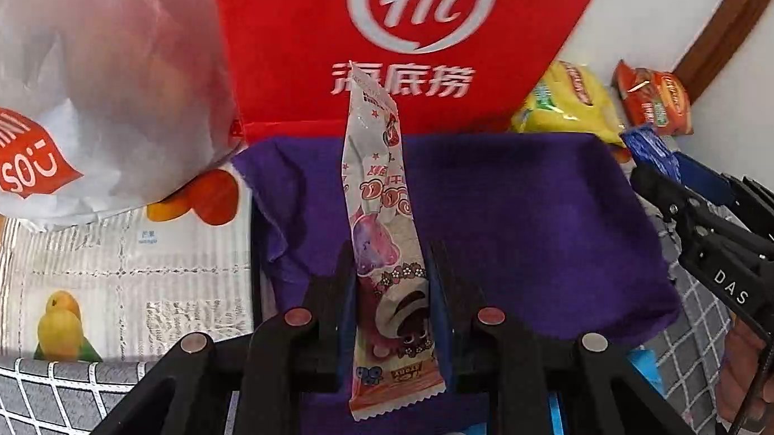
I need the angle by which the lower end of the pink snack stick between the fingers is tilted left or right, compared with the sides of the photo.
5 degrees right
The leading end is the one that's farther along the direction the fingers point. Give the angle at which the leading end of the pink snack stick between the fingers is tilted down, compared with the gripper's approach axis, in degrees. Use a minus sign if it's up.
-56
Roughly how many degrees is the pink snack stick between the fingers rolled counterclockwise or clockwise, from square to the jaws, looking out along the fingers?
6 degrees counterclockwise
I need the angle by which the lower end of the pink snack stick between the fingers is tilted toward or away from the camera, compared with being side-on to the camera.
8 degrees toward the camera
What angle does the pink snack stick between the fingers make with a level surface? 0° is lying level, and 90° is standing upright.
16 degrees
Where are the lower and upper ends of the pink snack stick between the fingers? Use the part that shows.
[399, 417] and [368, 64]
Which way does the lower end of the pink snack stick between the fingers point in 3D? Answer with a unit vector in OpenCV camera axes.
x=0.08, y=0.98, z=-0.17
